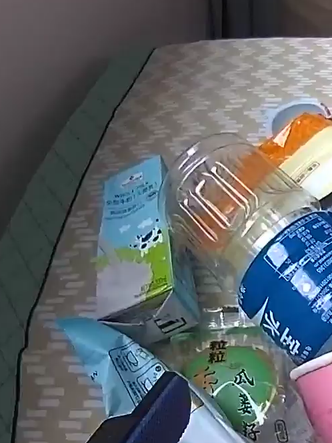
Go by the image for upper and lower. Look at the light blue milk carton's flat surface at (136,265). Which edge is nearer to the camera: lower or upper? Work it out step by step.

Normal (right, down, forward): (-0.43, -0.67, -0.61)
Result: lower

